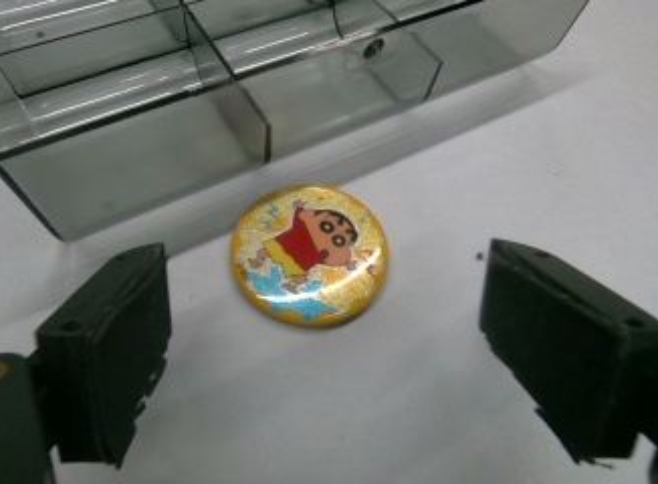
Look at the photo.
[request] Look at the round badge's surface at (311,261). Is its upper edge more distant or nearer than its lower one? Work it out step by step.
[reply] Normal (right, down, forward): [0.12, -0.47, -0.88]
Result: more distant
